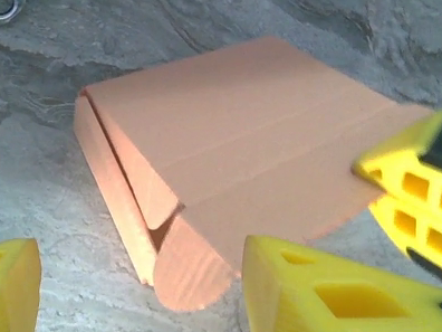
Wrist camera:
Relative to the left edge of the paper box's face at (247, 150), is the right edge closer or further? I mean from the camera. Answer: further
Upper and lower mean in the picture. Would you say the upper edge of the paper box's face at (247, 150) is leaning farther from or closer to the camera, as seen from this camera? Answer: farther
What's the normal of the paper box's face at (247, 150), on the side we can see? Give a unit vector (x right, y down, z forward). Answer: (0.08, -0.77, -0.63)
